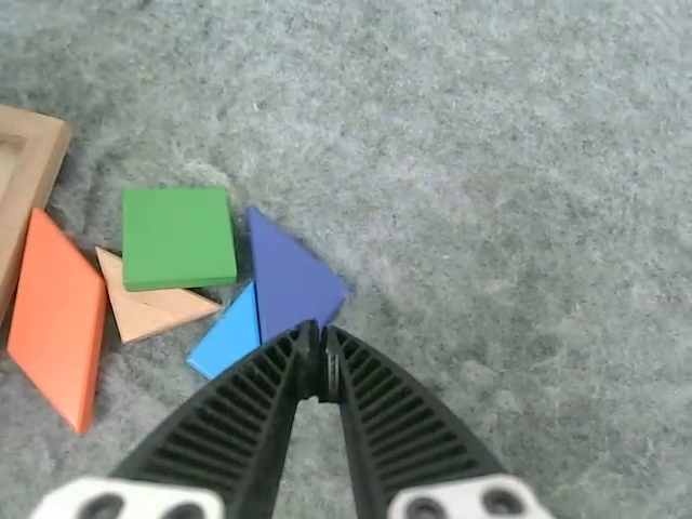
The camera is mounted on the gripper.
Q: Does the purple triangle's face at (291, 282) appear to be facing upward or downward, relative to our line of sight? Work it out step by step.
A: Normal (right, down, forward): [0.18, -0.26, -0.95]
Result: Up
